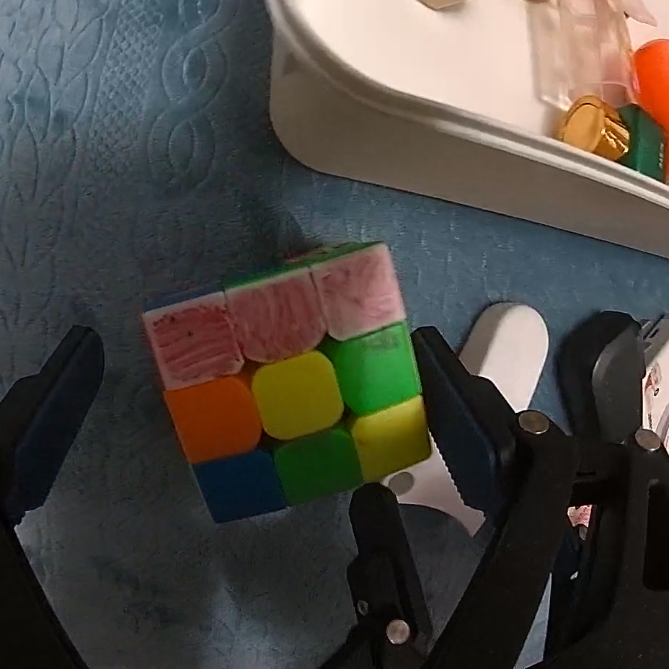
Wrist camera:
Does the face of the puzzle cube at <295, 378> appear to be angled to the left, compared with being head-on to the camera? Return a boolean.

false

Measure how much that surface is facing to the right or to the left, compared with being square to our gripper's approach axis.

right by 2°

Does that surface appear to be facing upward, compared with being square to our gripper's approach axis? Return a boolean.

true

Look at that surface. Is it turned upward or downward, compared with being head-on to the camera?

down

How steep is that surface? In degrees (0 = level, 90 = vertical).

1°

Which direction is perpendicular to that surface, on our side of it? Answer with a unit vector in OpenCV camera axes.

[0.23, 0.17, -0.96]

